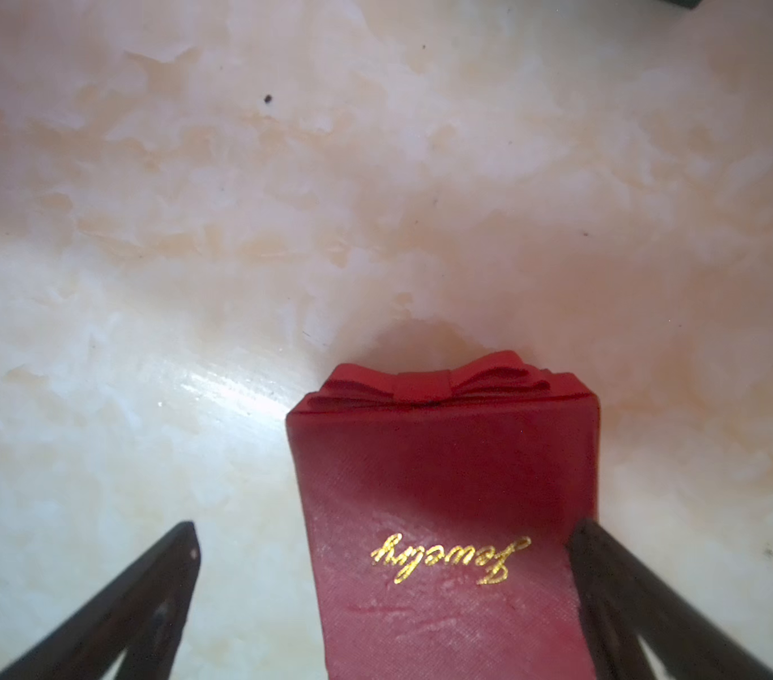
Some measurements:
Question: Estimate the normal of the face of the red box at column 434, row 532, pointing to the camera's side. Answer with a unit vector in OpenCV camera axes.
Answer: x=-0.07, y=0.17, z=-0.98

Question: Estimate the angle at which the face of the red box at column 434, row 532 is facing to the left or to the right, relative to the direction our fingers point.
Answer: 5 degrees left

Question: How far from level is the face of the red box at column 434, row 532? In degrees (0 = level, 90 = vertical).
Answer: 2 degrees

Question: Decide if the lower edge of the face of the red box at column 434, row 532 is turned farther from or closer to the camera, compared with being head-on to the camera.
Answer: farther

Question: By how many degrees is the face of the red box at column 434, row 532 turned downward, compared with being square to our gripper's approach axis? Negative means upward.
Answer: -18

